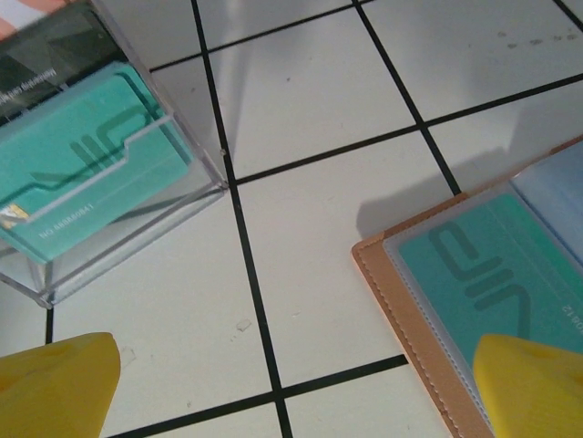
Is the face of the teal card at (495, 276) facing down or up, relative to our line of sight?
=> Up.
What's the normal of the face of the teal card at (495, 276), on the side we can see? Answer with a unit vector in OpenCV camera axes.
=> x=-0.21, y=-0.41, z=-0.89
